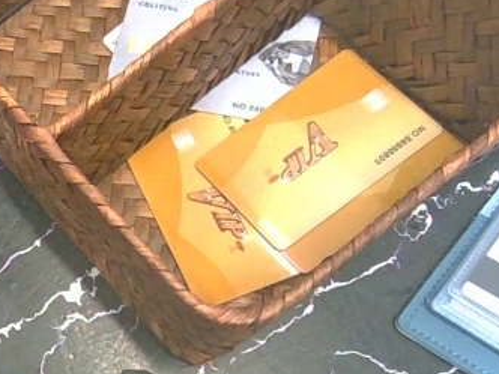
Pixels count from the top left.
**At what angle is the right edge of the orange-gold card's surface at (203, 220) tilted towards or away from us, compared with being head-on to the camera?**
8 degrees away

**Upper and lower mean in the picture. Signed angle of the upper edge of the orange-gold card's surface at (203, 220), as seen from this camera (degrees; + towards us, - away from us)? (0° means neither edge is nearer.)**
-19

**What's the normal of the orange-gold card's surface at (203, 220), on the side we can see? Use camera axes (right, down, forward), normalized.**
[0.18, -0.37, -0.91]

